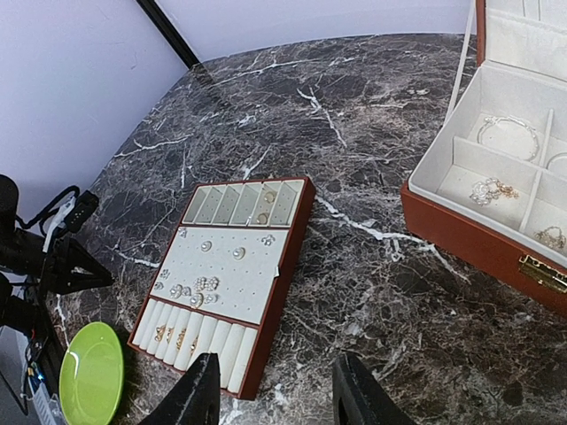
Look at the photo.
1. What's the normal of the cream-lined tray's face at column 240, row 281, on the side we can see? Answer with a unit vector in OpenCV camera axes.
x=-0.42, y=-0.54, z=-0.73
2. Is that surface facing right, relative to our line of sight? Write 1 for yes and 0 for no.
0
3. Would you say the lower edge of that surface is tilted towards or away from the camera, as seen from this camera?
Towards.
